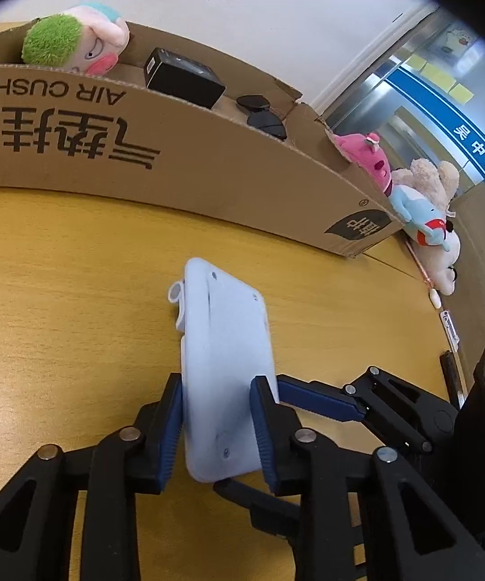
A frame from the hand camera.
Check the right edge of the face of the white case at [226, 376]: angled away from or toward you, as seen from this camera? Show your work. Normal (right, down, forward): [0.67, -0.40, -0.63]
Result: away from me
